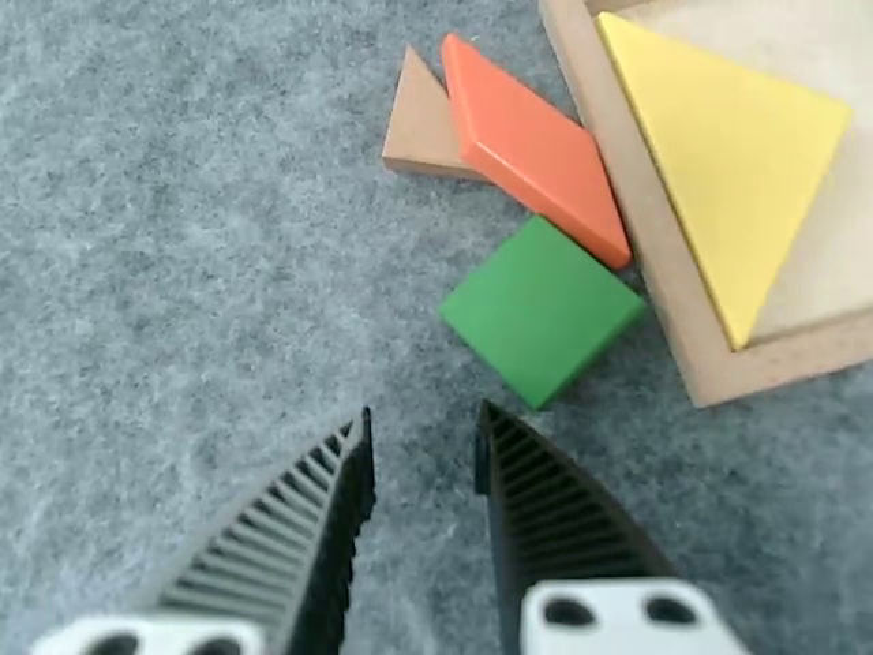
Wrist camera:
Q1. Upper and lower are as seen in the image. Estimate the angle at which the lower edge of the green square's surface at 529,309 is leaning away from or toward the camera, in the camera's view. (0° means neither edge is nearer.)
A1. 11 degrees toward the camera.

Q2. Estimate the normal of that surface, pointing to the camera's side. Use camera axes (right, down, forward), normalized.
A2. x=-0.08, y=-0.16, z=-0.98

